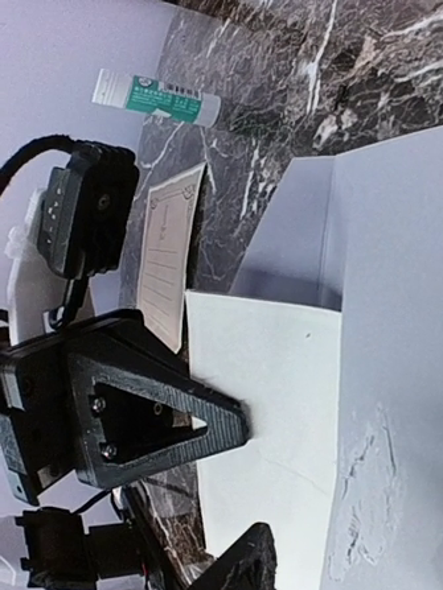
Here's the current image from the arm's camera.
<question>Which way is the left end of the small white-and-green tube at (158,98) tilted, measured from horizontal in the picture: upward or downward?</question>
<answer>up</answer>
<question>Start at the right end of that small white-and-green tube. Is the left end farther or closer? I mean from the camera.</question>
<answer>closer</answer>
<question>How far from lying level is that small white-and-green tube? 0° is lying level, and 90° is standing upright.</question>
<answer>89°</answer>
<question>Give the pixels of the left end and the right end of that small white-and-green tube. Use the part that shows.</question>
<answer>(96,86) and (219,113)</answer>
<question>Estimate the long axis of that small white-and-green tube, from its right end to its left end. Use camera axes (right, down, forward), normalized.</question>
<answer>x=-0.93, y=-0.05, z=-0.37</answer>
